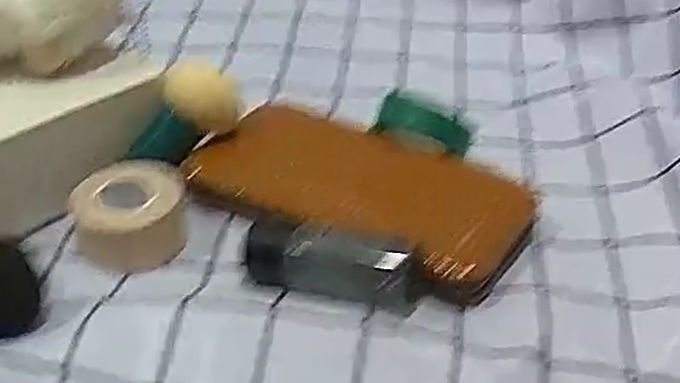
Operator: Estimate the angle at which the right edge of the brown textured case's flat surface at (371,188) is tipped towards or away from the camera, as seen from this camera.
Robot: away by 2 deg
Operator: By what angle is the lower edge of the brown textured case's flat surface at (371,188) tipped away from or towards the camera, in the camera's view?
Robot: towards by 53 deg
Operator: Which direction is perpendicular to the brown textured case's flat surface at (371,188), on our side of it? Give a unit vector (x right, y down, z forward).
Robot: [0.00, -0.80, -0.61]
